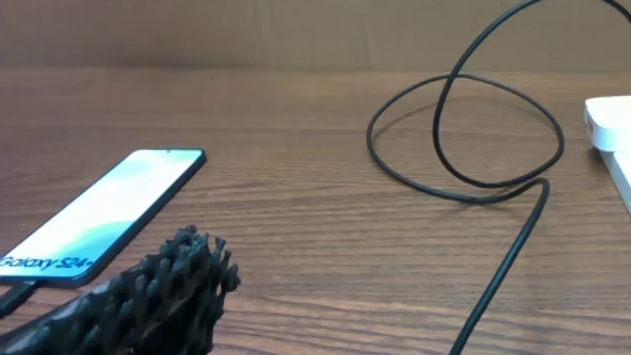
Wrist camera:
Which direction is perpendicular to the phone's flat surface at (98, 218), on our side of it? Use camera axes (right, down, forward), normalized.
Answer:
[-0.19, -0.81, -0.56]
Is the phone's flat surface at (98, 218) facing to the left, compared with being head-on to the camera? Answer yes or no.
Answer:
yes
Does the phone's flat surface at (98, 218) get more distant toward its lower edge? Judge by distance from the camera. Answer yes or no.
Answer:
no
